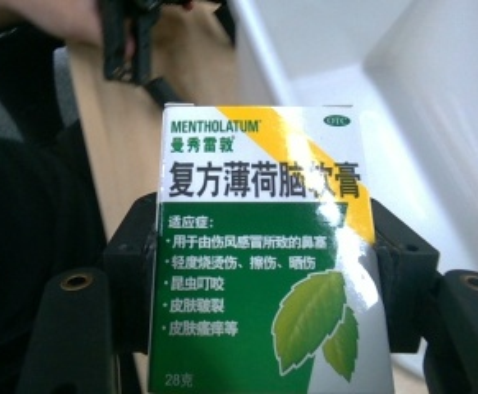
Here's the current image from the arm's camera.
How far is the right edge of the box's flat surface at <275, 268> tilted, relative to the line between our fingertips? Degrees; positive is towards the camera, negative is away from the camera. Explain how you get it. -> Normal (right, down, forward): x=0.03, y=-0.29, z=-0.96
Line between the fingertips: x=1.00, y=0.01, z=0.06
Result: 1
